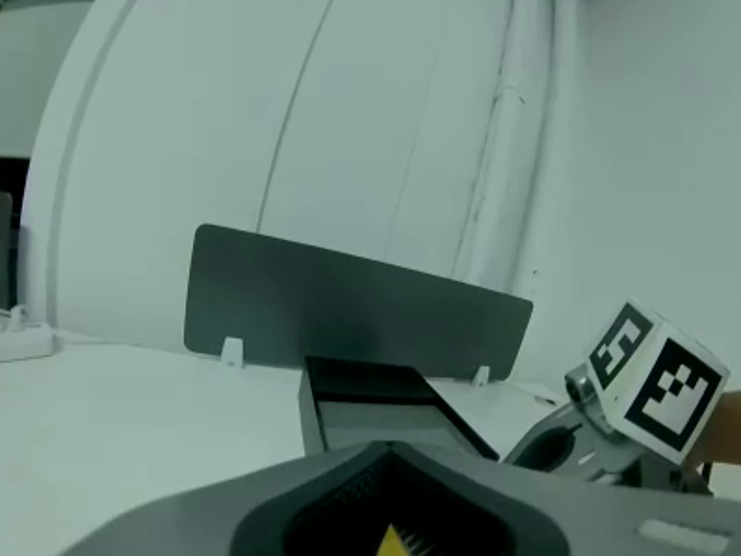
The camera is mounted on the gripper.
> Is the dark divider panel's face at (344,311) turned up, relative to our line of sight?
nope
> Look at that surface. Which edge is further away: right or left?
right
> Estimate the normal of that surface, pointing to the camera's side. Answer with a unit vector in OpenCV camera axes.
(0.29, 0.18, -0.94)
